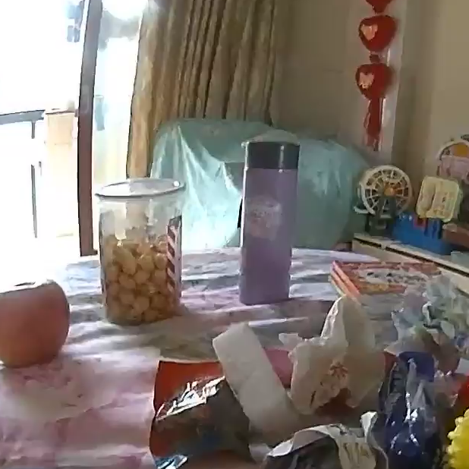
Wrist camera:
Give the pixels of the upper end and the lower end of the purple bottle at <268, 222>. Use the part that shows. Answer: <271, 140> and <266, 304>
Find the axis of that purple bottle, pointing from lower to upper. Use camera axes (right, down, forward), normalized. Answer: [0.01, -1.00, 0.00]
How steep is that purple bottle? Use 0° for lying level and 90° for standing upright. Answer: 79°
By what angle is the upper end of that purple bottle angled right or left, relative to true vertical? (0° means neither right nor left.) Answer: Left by 2°
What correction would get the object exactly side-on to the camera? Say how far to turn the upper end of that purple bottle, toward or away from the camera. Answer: Turn it toward the camera by 2°
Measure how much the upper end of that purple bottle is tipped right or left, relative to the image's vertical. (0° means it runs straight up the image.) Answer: Right by 2°
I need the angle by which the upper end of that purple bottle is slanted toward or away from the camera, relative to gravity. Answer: Away by 10°
